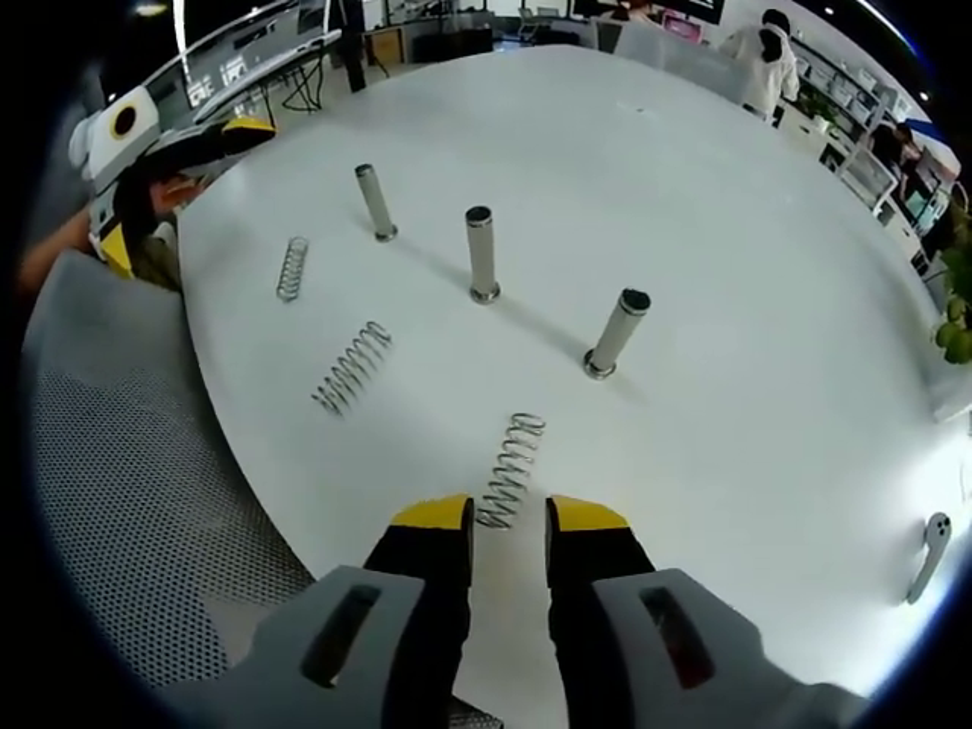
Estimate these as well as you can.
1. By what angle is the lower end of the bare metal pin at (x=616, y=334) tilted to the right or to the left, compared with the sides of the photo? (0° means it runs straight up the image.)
30° left
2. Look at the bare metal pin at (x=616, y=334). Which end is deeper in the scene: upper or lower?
lower
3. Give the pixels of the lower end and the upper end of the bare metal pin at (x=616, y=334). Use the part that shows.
(x=591, y=376) and (x=641, y=291)
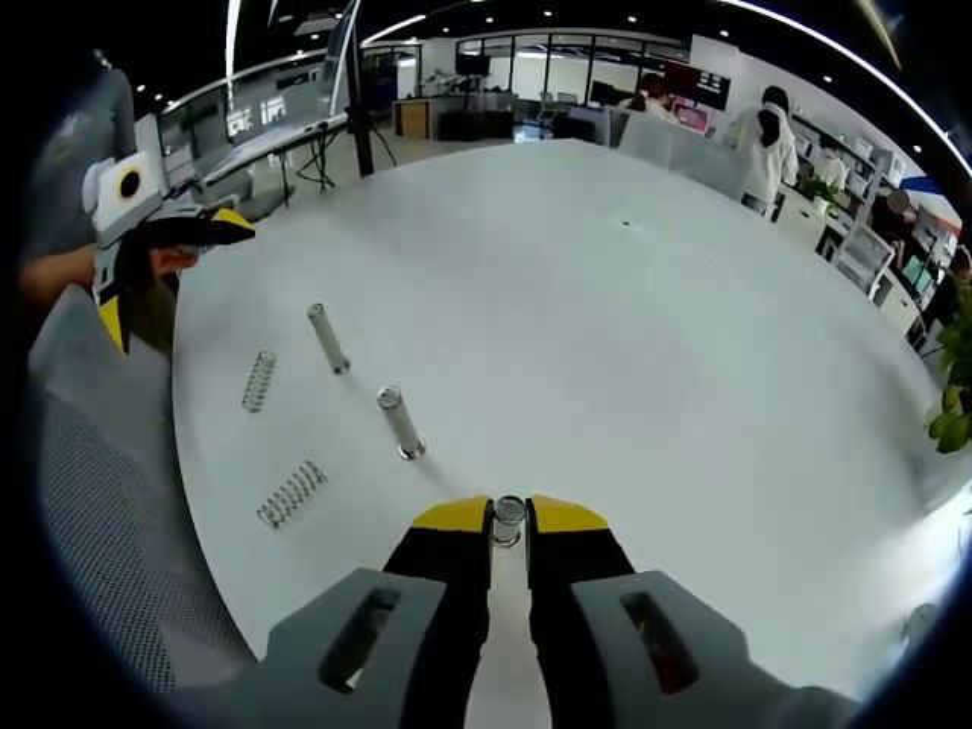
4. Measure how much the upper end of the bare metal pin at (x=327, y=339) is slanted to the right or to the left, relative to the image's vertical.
25° left
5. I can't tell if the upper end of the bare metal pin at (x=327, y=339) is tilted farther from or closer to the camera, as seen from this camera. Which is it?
closer
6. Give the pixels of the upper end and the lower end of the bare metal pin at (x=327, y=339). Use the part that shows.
(x=312, y=304) and (x=344, y=372)
